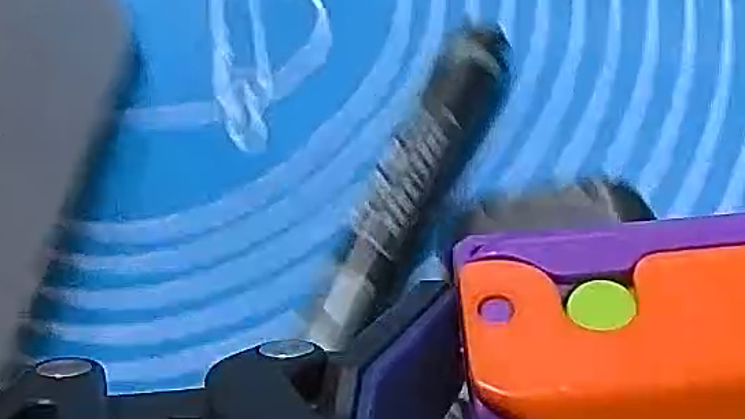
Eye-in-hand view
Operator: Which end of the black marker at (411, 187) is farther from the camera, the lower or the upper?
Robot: Upper.
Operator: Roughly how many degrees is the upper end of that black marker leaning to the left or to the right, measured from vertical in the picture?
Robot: 27 deg right.
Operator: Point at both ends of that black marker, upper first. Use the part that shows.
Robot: (496, 25) and (330, 349)
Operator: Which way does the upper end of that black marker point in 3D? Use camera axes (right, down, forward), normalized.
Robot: x=0.43, y=-0.80, z=0.42
